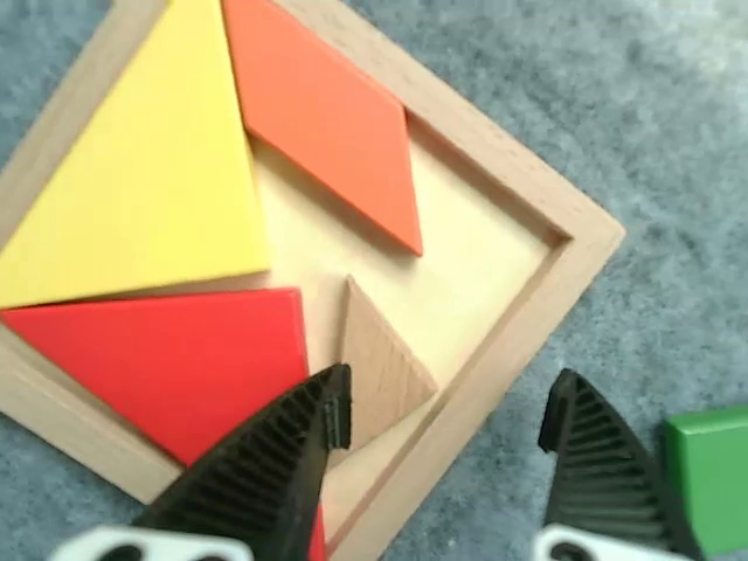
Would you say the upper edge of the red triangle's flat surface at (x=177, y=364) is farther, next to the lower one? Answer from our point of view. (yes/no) No.
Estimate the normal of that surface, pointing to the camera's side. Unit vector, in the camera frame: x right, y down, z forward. [0.07, 0.15, -0.99]
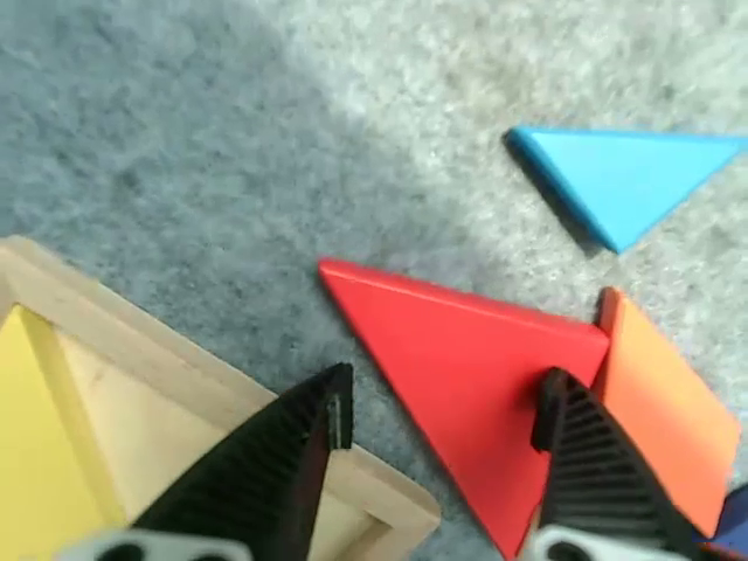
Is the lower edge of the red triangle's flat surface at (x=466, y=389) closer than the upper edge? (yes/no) No.
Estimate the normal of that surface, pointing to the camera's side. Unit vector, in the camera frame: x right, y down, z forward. [-0.07, 0.36, -0.93]
